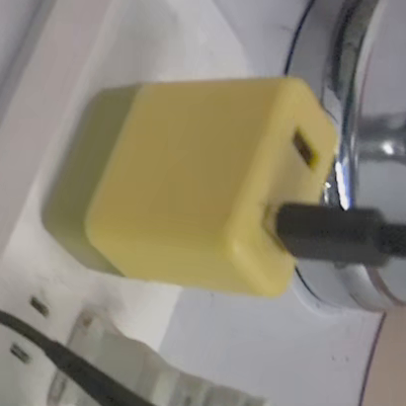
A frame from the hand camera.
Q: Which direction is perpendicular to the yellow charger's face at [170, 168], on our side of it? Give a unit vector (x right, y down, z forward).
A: (-0.35, -0.49, -0.80)
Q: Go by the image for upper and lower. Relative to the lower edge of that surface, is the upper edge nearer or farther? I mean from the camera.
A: Farther.
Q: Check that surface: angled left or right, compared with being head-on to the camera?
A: Left.
